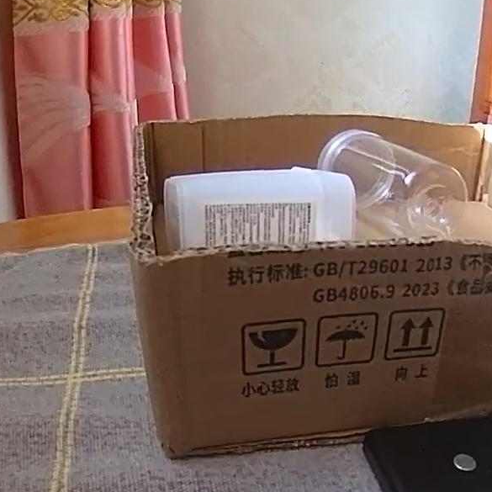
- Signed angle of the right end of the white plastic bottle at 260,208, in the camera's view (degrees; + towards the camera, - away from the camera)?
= -14
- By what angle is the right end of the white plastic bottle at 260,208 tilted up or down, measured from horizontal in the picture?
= Up by 4 deg
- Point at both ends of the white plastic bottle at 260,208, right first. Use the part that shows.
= 355,204 and 165,217
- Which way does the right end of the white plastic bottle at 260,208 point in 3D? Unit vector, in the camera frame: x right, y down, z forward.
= x=0.97, y=-0.09, z=0.22
